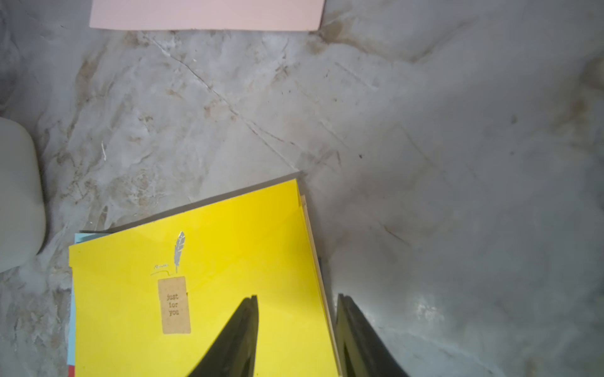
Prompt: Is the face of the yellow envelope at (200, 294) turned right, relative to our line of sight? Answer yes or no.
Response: No.

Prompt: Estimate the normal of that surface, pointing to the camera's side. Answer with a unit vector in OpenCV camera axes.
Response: x=-0.28, y=-0.03, z=-0.96

